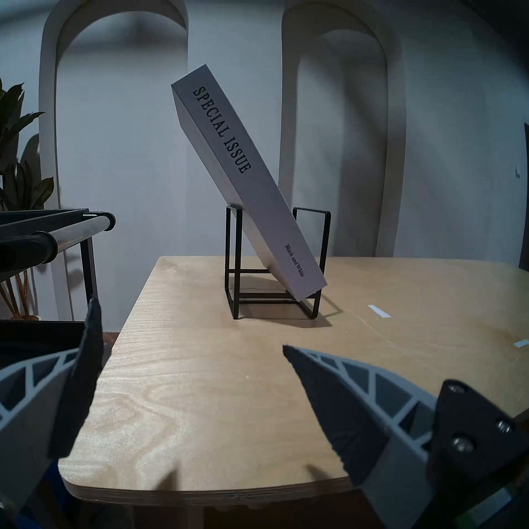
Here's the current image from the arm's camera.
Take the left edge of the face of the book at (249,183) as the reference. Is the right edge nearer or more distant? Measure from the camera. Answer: More distant.
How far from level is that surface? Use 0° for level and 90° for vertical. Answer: 89 degrees.
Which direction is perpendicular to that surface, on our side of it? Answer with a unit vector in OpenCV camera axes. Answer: [0.21, 0.29, -0.93]
